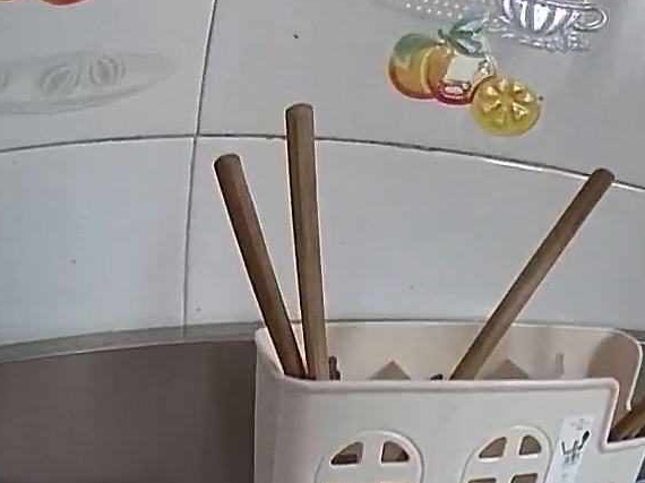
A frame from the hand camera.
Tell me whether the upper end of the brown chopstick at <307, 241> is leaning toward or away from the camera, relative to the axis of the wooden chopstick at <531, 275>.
Toward
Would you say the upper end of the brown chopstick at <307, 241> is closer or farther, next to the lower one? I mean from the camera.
Closer
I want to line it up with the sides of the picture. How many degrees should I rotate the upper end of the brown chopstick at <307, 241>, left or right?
Turn it 4° right
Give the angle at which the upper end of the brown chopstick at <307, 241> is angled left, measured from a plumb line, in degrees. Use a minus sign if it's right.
9
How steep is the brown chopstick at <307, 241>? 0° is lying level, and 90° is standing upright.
76°
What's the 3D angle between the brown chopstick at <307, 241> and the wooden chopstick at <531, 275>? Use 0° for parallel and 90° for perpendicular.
35°
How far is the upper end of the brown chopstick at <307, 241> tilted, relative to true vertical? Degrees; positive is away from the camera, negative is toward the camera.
-11
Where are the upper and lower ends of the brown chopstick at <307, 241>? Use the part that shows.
<299, 103> and <319, 380>
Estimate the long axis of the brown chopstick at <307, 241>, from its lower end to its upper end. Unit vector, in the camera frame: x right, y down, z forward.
x=-0.07, y=-0.92, z=-0.38
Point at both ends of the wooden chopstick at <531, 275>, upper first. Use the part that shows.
<608, 170> and <457, 383>
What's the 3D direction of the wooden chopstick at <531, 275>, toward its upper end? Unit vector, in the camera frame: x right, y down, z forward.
x=0.48, y=-0.86, z=-0.15
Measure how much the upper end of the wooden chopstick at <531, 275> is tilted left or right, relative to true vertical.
22° right
